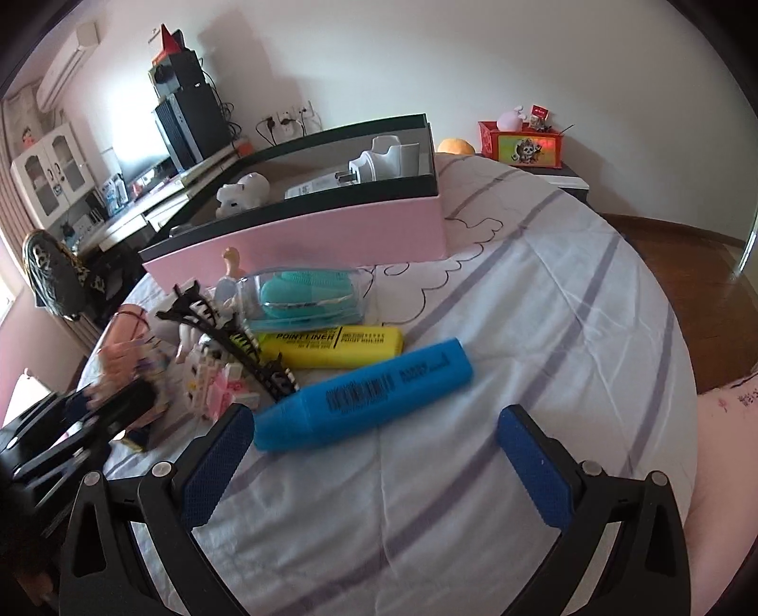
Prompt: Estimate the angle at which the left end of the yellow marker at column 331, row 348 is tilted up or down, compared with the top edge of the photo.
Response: down by 2 degrees

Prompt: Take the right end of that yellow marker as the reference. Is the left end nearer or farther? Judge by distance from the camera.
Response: farther

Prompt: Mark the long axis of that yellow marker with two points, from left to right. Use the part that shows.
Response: column 259, row 350 and column 403, row 345

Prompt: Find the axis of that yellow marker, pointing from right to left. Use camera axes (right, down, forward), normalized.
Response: [-0.98, 0.06, 0.18]

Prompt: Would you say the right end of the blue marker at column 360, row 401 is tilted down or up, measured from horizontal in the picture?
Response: up

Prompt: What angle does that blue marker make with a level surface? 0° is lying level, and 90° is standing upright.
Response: 2 degrees

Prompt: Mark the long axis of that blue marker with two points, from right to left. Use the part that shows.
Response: column 466, row 355 and column 252, row 439

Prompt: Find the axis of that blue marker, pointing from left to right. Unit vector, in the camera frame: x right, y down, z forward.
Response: [0.92, -0.36, 0.11]

